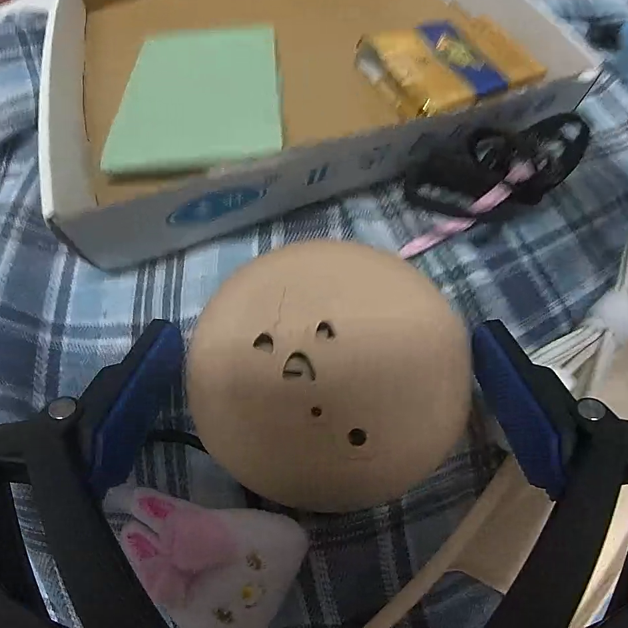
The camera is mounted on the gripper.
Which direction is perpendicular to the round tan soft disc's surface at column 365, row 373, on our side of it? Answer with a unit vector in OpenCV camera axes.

(-0.01, -0.32, -0.95)

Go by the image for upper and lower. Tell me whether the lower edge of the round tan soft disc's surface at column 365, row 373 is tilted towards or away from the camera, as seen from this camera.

towards

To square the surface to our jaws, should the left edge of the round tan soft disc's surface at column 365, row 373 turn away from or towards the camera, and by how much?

0 deg

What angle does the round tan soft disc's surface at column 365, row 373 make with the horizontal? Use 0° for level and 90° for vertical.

6 deg

